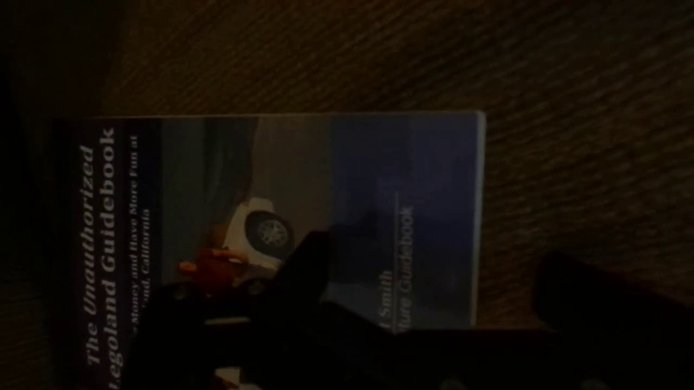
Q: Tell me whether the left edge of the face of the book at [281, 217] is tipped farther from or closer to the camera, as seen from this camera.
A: Farther
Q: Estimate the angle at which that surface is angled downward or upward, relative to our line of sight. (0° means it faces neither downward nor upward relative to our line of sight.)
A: Down by 4 degrees
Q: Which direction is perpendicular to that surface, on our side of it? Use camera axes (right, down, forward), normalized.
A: [-0.42, 0.02, -0.91]
